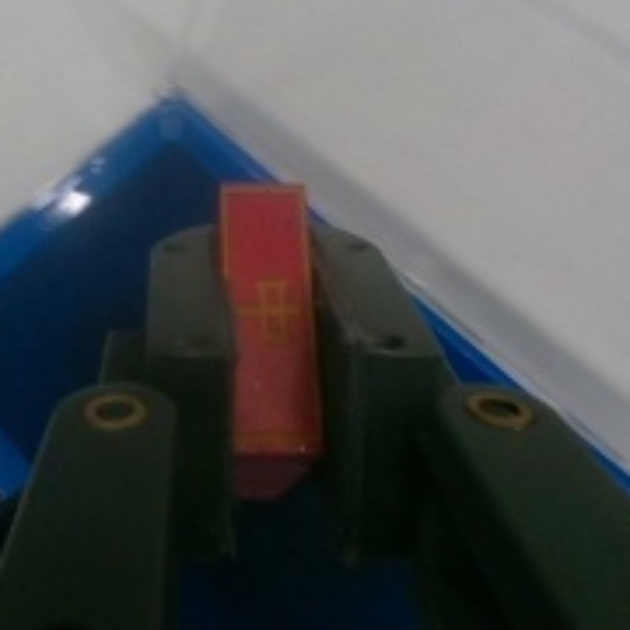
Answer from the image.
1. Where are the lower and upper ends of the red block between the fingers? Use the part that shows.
(281, 498) and (264, 185)
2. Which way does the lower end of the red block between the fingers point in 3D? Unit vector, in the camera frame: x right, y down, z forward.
[0.07, 0.93, -0.37]
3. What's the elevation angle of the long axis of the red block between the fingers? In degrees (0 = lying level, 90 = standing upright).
1 deg
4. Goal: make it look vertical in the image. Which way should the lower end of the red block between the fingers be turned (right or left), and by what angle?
turn it left by 3 deg
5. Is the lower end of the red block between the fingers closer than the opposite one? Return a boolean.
true
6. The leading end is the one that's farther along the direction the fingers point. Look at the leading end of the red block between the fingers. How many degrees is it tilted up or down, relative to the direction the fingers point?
up by 45 deg
